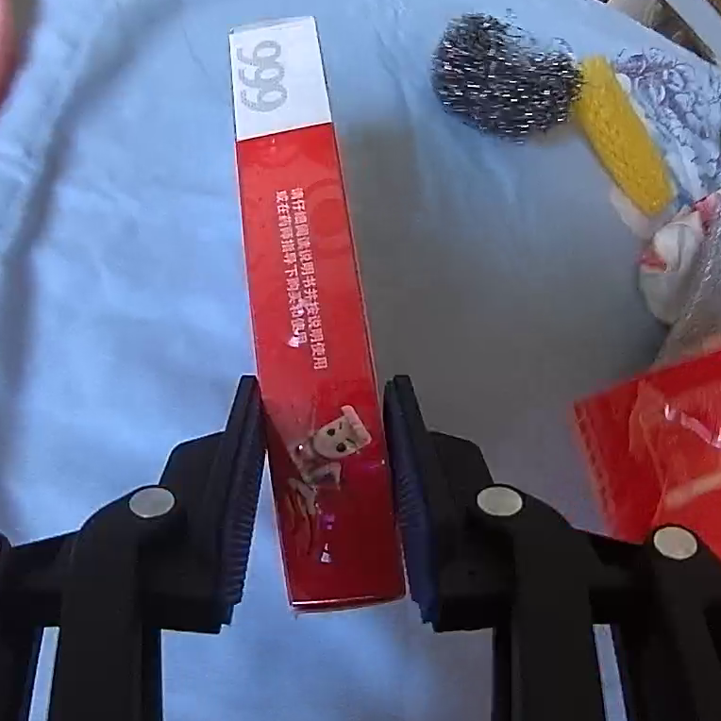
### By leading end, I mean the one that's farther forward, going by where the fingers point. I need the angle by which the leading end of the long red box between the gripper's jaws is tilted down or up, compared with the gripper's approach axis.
up by 56 degrees

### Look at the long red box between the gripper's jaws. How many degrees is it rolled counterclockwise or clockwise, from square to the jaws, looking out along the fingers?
counterclockwise by 10 degrees

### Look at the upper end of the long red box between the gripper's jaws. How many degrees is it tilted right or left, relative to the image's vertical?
left by 8 degrees

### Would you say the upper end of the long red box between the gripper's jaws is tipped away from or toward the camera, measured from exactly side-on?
away

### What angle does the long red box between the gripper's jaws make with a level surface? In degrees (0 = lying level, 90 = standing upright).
7 degrees

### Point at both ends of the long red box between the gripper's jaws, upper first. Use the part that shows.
(272,21) and (350,607)

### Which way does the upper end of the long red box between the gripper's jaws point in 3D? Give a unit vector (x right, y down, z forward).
(-0.15, -0.98, 0.13)

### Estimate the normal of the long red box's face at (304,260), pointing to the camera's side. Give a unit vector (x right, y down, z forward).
(-0.08, -0.10, -0.99)

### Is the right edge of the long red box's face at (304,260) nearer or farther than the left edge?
nearer

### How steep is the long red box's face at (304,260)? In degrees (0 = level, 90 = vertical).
30 degrees

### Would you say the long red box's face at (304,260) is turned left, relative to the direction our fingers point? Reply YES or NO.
YES

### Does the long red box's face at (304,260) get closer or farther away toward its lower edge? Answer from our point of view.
closer

